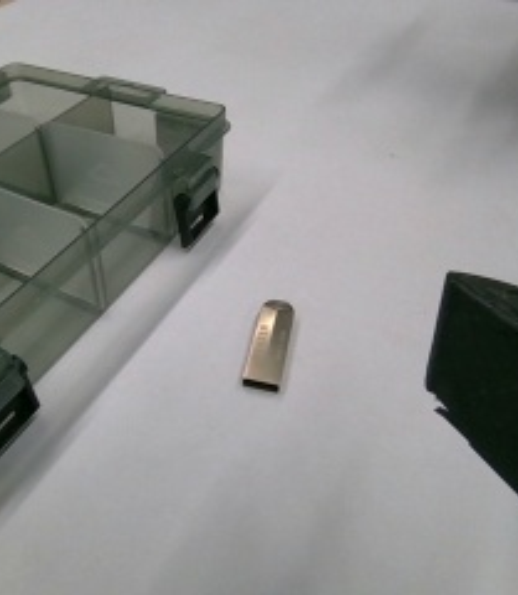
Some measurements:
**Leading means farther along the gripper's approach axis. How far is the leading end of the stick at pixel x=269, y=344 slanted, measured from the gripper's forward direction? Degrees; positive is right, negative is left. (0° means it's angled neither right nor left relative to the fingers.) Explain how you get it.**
Ends: upper x=278, y=300; lower x=261, y=388
Axis, lower to upper (right, down, forward): x=0.16, y=-0.70, z=0.70
Fingers: x=-0.16, y=-0.30, z=0.94
Result: 18

